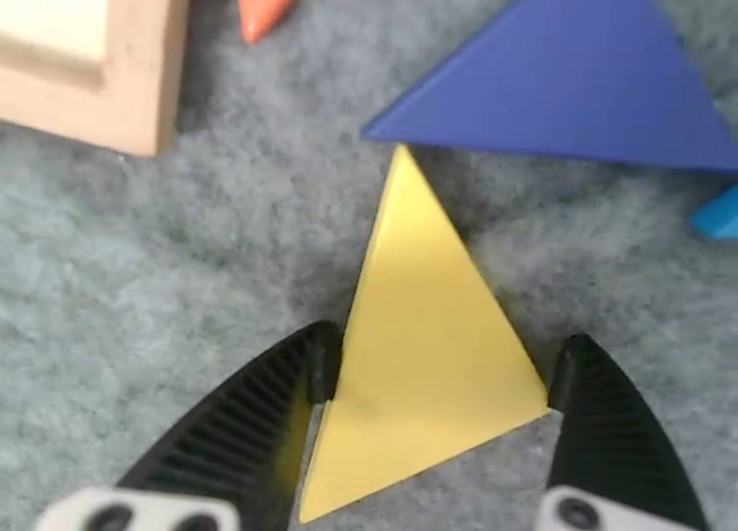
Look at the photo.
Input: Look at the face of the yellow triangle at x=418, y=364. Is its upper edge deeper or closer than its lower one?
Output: closer
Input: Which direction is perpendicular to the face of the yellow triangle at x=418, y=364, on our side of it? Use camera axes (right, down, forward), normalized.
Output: (0.00, 0.45, -0.89)
